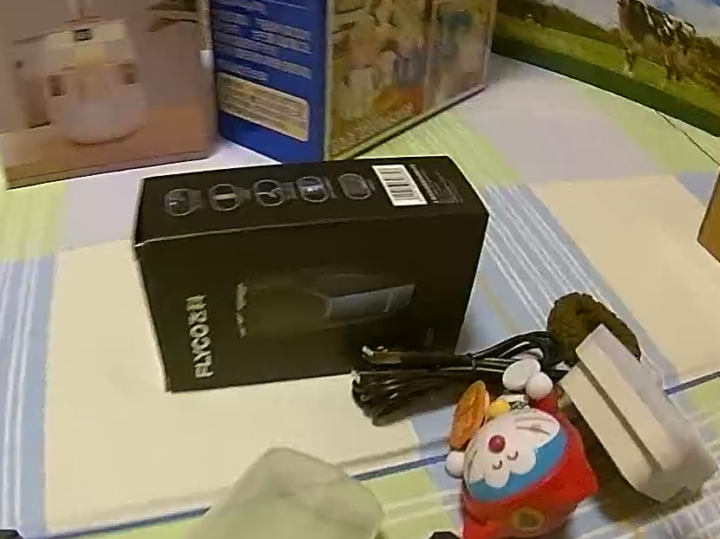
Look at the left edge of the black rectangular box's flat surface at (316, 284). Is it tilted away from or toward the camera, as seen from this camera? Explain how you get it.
Normal (right, down, forward): (0.26, 0.58, -0.77)
Result: Toward the camera
